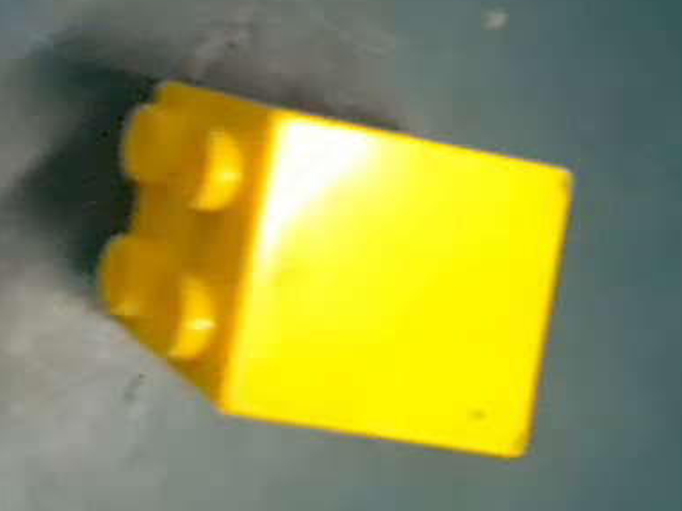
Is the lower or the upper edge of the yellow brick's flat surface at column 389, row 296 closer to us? the upper edge
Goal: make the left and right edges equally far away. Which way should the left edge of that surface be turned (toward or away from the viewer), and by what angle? turn it 33° away from the viewer
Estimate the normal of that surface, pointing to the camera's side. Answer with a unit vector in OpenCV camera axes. (0.50, 0.25, -0.83)
